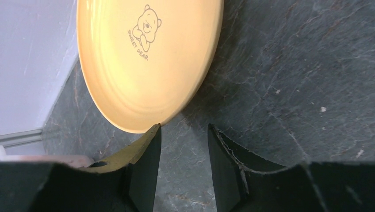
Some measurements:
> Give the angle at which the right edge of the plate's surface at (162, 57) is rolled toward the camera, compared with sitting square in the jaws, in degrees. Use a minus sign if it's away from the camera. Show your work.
Normal (right, down, forward): (-0.61, 0.11, -0.78)
Line between the fingertips: (1.00, 0.00, 0.00)
Result: 38
